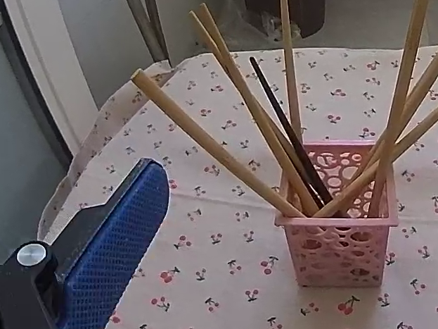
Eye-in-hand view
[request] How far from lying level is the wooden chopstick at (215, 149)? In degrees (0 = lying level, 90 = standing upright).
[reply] 58 deg.
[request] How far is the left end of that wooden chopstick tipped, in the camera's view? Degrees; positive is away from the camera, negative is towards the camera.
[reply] -27
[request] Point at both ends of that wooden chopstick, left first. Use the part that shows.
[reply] (134, 72) and (300, 220)
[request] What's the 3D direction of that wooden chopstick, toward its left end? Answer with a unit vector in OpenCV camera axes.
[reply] [-0.68, -0.58, -0.46]
